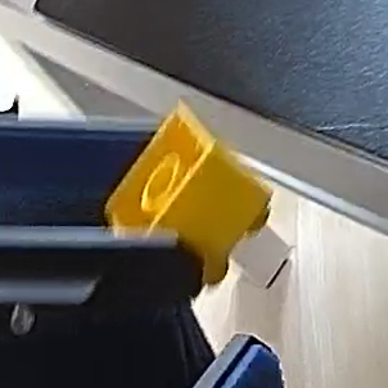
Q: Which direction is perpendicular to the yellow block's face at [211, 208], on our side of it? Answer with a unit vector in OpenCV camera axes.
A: [0.20, 0.31, -0.93]
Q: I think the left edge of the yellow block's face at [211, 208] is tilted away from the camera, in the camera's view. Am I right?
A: No
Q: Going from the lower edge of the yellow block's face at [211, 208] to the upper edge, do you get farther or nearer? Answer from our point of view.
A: Nearer
